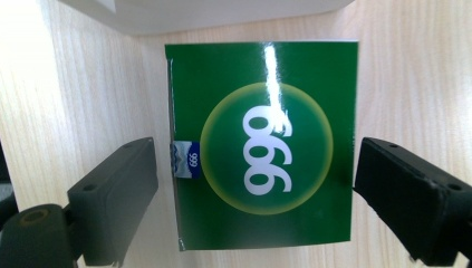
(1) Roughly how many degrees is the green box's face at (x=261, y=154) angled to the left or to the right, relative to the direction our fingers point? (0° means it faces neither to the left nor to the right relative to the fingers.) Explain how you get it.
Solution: Normal (right, down, forward): x=0.04, y=0.14, z=-0.99
Fingers: x=-0.01, y=-0.31, z=0.95
Result: 2 degrees to the right
